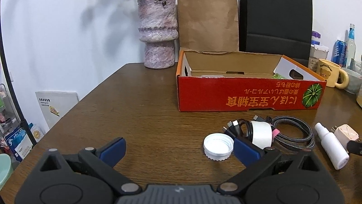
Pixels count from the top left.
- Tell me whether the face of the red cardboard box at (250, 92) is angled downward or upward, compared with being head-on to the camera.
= Downward.
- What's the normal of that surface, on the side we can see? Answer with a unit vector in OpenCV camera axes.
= [-0.04, 0.53, -0.85]
